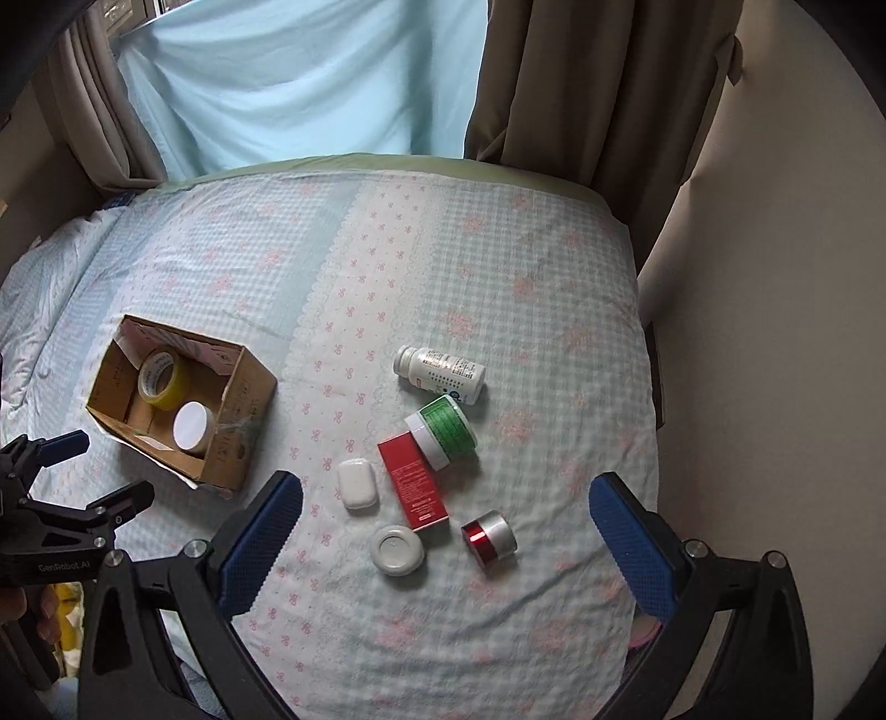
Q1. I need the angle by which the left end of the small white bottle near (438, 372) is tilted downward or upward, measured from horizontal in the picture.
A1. Up by 19 deg

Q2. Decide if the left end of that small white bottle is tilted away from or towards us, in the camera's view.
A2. Away

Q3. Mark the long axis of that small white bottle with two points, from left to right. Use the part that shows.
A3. (394, 357) and (481, 387)

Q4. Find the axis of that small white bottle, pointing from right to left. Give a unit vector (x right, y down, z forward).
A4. [-0.91, -0.31, 0.27]

